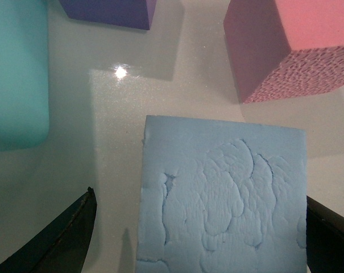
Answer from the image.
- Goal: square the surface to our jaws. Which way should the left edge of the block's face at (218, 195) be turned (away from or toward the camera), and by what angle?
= Turn it 1° toward the camera
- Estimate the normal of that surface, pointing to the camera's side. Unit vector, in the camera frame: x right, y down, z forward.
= x=0.04, y=-0.20, z=-0.98
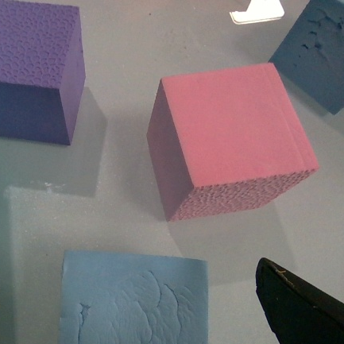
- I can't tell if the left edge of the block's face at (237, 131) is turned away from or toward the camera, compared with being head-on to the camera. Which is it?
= Toward the camera
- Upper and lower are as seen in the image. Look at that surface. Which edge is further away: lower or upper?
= The upper edge
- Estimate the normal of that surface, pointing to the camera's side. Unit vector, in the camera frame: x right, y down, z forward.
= x=0.18, y=-0.41, z=-0.90
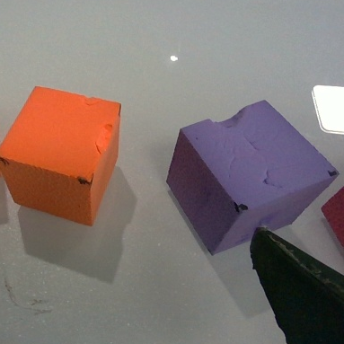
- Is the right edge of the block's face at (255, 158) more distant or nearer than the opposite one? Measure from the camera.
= More distant
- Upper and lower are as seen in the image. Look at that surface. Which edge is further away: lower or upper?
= The upper edge
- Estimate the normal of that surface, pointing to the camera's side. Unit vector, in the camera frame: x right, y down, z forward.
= x=0.12, y=-0.55, z=-0.83
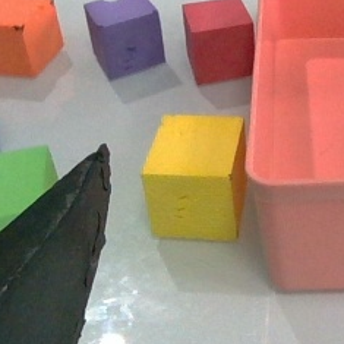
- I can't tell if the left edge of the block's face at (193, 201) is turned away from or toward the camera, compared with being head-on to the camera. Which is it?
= Away from the camera
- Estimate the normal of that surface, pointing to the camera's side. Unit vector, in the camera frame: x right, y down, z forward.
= x=-0.22, y=0.70, z=-0.68
